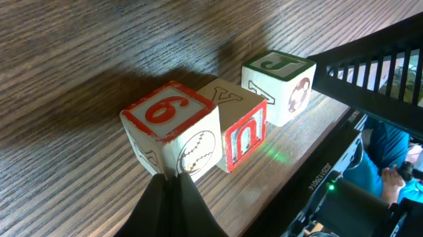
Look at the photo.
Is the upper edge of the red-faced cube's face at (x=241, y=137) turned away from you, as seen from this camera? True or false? false
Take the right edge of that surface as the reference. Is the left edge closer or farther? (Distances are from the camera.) closer
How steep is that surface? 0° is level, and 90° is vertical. 3°
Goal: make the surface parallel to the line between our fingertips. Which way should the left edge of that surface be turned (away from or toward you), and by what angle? turn it 36° away from me
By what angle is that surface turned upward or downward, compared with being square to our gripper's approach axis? 3° down
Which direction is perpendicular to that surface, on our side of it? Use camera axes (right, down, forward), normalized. (0.68, 0.45, -0.57)
